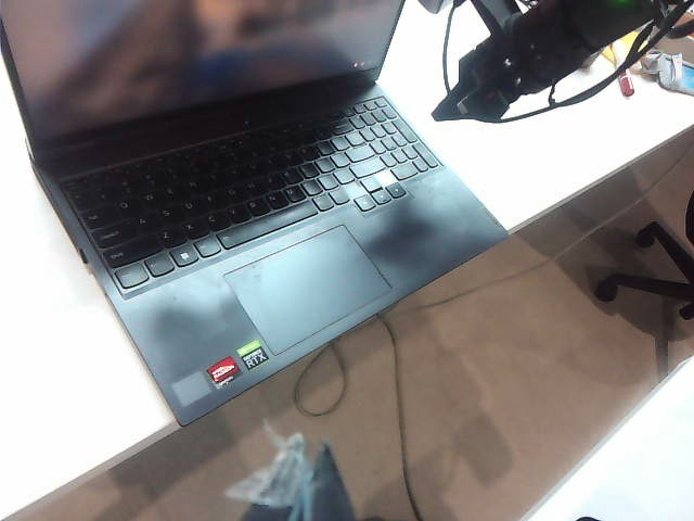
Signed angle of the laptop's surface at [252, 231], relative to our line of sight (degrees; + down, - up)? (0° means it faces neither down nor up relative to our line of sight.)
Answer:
-35
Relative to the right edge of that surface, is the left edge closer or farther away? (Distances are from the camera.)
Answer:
Closer.
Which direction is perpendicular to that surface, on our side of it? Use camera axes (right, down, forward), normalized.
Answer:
x=0.31, y=-0.52, z=-0.80
